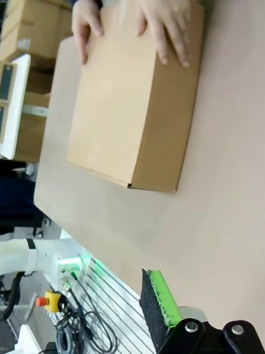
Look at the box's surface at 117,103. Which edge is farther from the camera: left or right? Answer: The left edge.
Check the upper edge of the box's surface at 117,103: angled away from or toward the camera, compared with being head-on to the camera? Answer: Away from the camera.
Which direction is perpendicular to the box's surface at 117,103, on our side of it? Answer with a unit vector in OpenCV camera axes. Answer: (-0.78, -0.13, -0.61)
